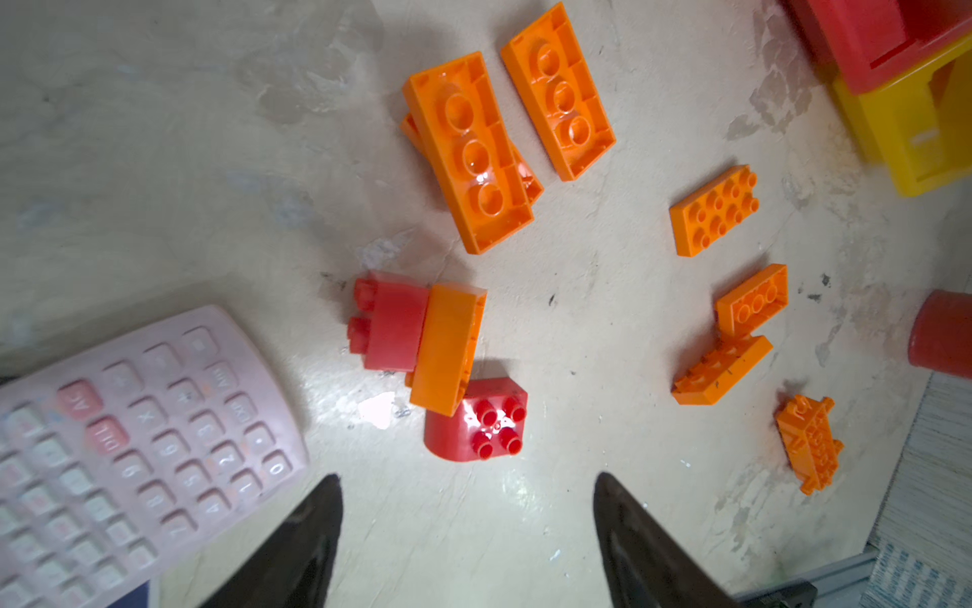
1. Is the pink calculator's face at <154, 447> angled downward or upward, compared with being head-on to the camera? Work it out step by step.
Normal (right, down, forward): [0.50, 0.19, -0.85]
Result: down
